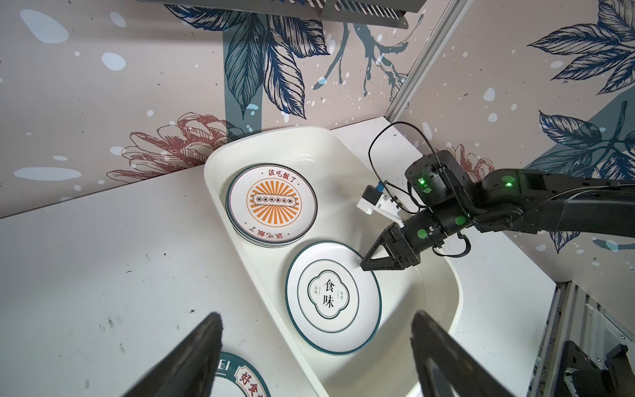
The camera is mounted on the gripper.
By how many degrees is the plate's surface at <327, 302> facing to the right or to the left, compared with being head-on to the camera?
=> to the right by 20°
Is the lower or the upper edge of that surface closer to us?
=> the lower edge
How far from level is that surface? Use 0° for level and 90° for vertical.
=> 0°
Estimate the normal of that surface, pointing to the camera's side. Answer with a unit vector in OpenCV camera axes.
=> [0.30, -0.58, -0.76]
